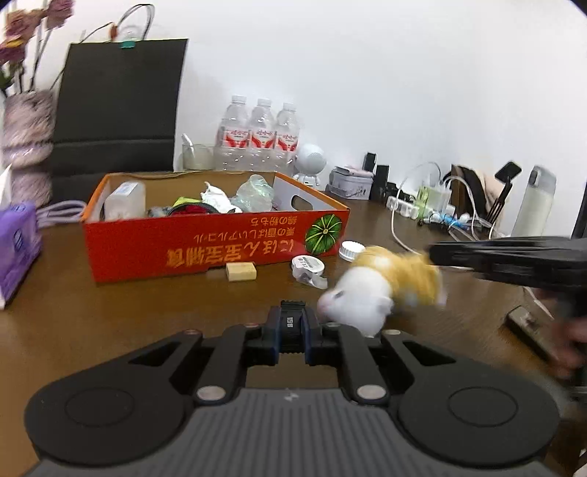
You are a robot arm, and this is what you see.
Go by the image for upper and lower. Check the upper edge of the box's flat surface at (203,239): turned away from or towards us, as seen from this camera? Towards.
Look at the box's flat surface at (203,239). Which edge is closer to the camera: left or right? Left.
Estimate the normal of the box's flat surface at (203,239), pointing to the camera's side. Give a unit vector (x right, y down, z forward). x=0.49, y=0.45, z=-0.75
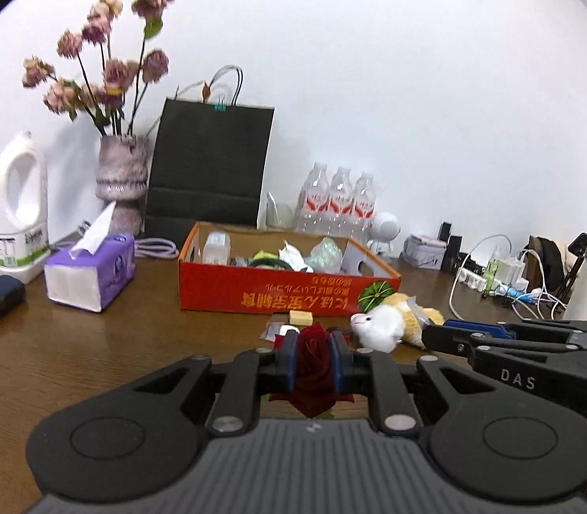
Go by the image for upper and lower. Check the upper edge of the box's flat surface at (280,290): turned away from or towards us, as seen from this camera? Towards.
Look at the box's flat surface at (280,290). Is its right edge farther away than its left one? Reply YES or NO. YES
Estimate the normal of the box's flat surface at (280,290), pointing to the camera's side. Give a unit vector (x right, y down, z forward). x=0.19, y=0.37, z=-0.91
